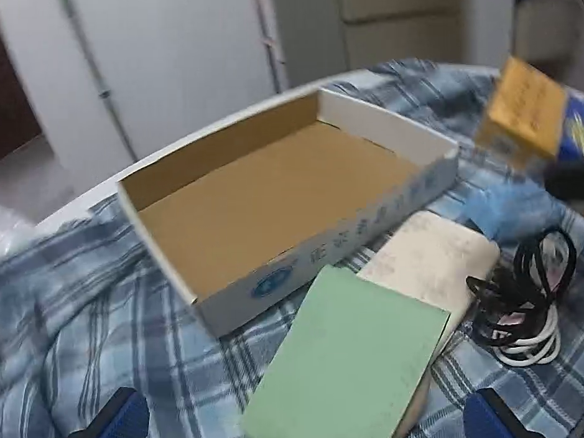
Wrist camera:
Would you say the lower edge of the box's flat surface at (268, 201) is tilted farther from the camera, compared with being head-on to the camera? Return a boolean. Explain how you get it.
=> Normal (right, down, forward): x=-0.13, y=-0.76, z=-0.64
Result: False
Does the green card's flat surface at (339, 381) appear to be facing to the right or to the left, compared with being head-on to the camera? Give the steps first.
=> Normal (right, down, forward): x=-0.36, y=-0.52, z=-0.77
Result: To the left
